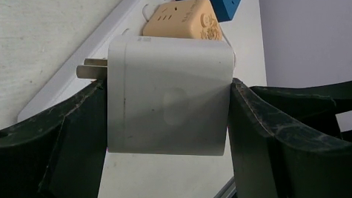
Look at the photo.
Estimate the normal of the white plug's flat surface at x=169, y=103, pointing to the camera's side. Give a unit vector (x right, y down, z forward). [0.04, 0.33, -0.94]
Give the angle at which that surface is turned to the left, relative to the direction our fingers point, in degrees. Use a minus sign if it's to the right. -5
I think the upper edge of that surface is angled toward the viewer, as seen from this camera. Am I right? yes
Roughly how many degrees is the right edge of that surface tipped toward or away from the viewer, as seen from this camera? away from the viewer by 1 deg
